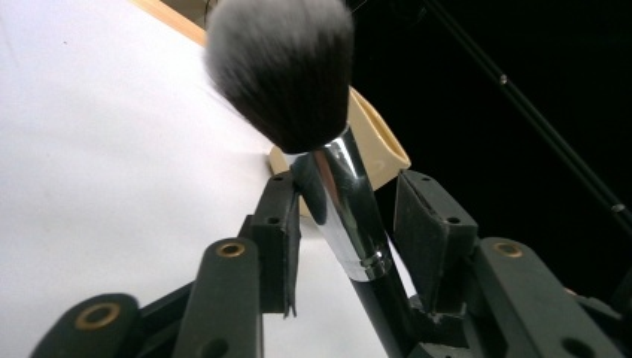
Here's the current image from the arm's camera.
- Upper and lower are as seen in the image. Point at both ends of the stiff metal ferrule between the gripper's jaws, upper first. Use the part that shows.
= 315,139 and 374,278
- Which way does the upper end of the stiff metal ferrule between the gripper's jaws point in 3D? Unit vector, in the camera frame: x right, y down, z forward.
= x=-0.39, y=-0.86, z=-0.32
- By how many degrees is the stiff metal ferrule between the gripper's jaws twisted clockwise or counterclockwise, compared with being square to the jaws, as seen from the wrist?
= Counterclockwise by 23°.
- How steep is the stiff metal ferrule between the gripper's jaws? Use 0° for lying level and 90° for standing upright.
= 18°.
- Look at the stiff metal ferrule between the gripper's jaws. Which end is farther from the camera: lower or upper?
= The lower end.
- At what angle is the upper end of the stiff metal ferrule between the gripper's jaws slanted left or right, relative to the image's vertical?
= Left by 23°.
